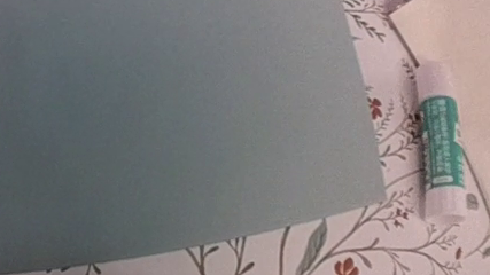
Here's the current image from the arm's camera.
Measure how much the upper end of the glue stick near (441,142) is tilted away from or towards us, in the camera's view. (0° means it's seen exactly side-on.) Away by 24 degrees
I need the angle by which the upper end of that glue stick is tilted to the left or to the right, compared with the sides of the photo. Left by 4 degrees
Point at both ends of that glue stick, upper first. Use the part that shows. (432,61) and (443,224)
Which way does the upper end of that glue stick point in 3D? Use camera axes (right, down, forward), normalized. x=0.12, y=-0.91, z=0.40
